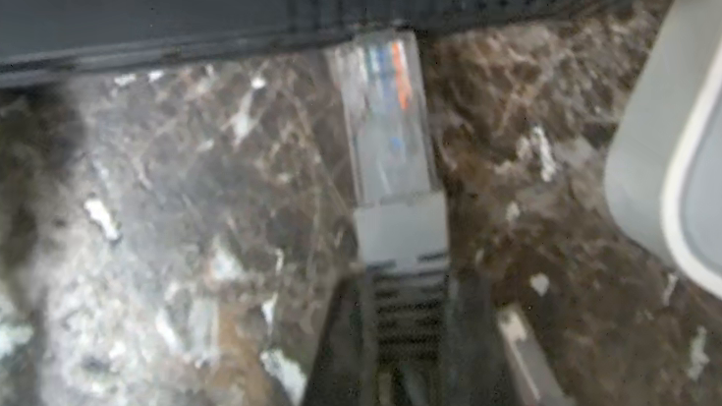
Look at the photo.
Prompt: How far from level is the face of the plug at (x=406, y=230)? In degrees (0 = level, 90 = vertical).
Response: 6 degrees.

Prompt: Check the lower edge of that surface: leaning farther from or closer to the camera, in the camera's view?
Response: Farther from the camera.

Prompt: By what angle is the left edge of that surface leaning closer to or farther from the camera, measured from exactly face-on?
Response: 0 degrees.

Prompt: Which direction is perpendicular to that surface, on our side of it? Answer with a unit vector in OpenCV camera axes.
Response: x=-0.07, y=0.17, z=-0.98

